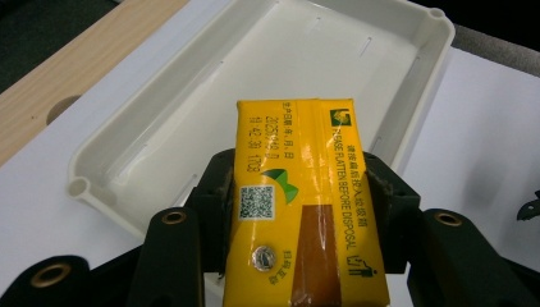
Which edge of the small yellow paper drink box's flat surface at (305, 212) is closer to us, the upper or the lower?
The lower edge.
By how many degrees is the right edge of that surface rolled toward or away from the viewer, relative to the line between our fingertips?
0 deg.
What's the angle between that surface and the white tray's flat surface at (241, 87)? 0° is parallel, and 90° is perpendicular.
1 deg.
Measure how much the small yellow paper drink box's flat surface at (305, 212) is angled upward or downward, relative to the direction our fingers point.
44 deg upward.
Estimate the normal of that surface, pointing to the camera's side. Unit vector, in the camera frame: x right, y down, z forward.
[0.01, -0.44, -0.90]
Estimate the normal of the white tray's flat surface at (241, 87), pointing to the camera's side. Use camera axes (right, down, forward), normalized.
[0.01, -0.42, -0.91]
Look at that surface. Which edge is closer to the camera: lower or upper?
The lower edge.
